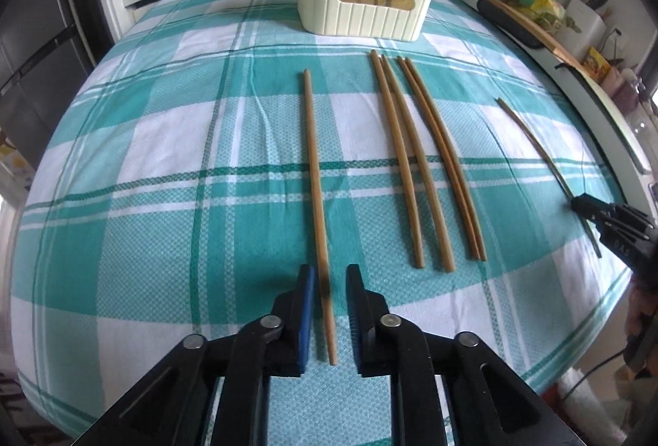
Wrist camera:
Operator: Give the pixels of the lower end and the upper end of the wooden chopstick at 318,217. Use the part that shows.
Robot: 332,365 and 306,69
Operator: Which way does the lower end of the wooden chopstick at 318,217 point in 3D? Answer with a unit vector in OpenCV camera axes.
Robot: (0.10, 0.92, -0.39)
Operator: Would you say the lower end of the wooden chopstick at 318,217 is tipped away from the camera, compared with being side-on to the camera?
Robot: no
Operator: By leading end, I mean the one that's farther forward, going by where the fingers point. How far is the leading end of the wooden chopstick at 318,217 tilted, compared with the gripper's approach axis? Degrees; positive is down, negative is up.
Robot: -48
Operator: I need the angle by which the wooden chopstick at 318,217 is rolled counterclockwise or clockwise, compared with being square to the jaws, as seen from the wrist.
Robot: counterclockwise by 7°
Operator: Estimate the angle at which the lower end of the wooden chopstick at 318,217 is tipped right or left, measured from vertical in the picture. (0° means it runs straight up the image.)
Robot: right by 5°
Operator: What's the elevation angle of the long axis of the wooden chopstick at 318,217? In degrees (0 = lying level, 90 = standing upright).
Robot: 0°
